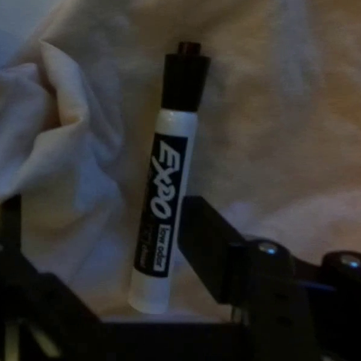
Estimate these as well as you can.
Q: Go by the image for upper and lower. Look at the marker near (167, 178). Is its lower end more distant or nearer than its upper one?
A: More distant
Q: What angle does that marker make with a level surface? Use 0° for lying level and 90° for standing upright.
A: 10 degrees
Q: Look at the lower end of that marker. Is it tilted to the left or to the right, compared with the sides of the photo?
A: Left
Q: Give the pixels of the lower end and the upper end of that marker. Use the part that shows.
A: (145, 313) and (189, 42)
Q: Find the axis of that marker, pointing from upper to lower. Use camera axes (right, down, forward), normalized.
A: [-0.16, 0.96, 0.24]
